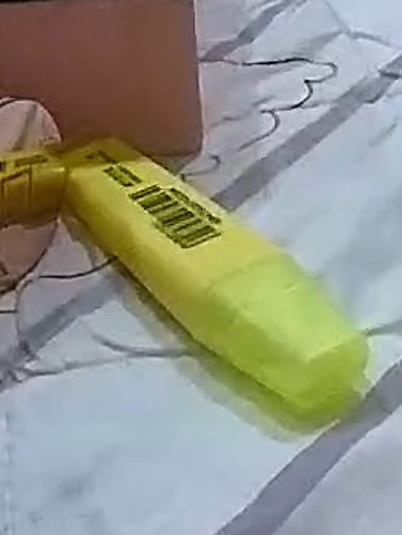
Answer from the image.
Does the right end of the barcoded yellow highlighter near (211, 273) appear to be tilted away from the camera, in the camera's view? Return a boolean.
False
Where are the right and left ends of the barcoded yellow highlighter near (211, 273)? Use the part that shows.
(354, 401) and (69, 144)
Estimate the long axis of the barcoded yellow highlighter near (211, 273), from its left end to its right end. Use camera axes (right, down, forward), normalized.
x=0.54, y=0.49, z=-0.68
